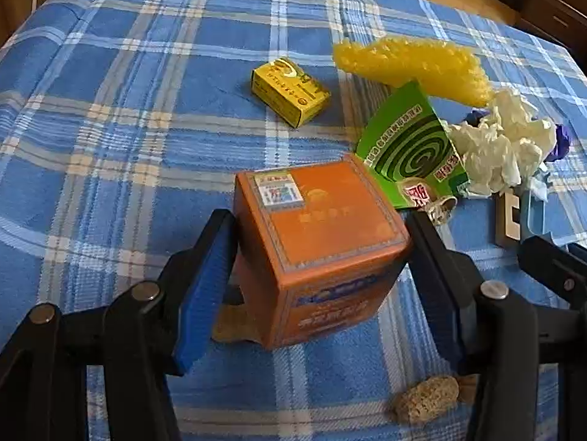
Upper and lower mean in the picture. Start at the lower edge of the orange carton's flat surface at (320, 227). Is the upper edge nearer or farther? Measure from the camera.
farther
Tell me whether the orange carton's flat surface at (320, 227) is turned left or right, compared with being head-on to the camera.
right
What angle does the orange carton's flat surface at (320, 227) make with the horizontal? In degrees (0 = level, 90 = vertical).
10 degrees
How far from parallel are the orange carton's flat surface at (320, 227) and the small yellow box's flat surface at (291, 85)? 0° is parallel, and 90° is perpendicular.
13 degrees
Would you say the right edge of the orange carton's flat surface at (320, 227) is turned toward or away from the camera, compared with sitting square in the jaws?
away from the camera
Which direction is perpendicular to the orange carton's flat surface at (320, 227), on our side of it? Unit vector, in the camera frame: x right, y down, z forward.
(0.11, -0.61, -0.79)
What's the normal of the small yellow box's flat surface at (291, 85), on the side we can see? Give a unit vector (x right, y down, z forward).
(0.17, -0.42, -0.89)
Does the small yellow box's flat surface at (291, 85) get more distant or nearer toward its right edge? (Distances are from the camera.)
more distant
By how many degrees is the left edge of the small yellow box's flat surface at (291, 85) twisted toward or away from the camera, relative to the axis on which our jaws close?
toward the camera by 13 degrees
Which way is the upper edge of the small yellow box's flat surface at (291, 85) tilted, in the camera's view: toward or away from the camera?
away from the camera
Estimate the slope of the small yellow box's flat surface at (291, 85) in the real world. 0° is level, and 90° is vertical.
2 degrees
